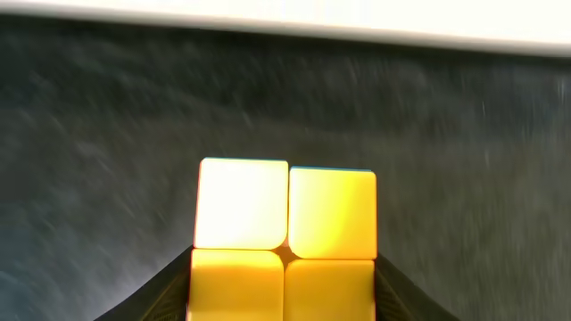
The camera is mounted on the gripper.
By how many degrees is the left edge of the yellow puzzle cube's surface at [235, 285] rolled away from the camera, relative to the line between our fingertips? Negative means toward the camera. -2
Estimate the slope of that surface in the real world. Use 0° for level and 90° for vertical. 5 degrees
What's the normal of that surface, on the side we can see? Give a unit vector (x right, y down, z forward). x=0.04, y=-0.18, z=-0.98
